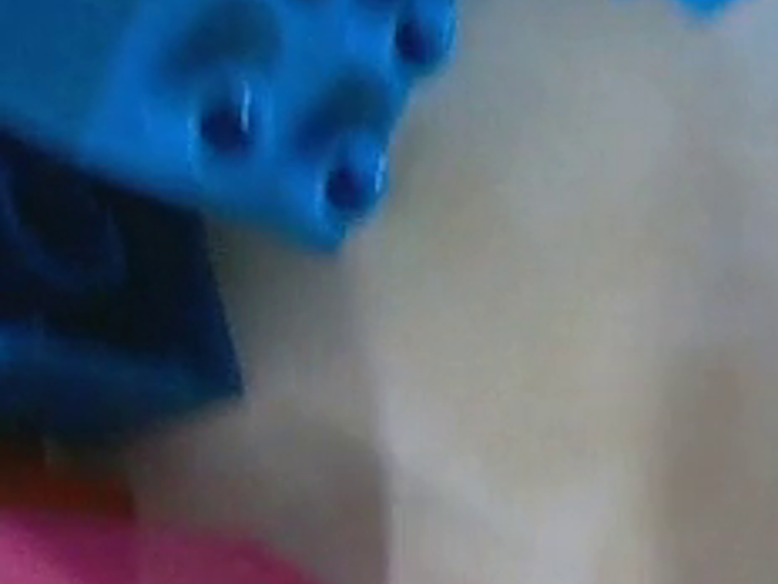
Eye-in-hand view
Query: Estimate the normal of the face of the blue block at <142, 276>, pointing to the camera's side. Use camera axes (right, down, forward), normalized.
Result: (0.78, -0.30, -0.56)
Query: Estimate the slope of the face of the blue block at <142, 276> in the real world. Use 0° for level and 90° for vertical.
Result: 85°
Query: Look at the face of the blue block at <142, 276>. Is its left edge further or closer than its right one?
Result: closer
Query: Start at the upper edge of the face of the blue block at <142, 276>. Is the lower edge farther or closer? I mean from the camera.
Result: closer
